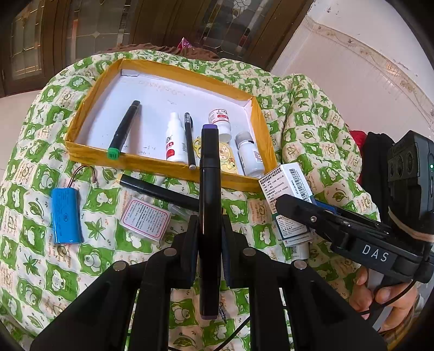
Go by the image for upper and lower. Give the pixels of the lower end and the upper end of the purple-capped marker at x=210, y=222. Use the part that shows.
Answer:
x=210, y=319 and x=209, y=124
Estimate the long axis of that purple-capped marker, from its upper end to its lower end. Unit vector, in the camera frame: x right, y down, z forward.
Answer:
(0.02, 0.97, -0.24)
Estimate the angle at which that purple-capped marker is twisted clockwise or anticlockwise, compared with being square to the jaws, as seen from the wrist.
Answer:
0 deg
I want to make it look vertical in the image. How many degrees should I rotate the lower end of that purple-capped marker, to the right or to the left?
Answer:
0 deg
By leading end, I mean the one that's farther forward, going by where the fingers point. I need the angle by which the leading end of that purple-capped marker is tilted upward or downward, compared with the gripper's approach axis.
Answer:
61 deg up
